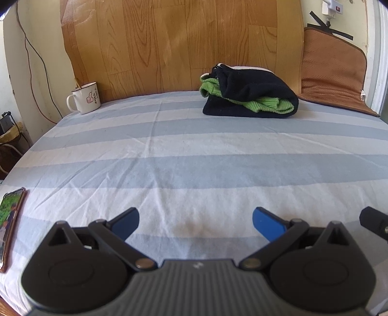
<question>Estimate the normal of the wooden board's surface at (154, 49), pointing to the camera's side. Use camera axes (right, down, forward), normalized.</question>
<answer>[0.02, 0.61, -0.79]</answer>
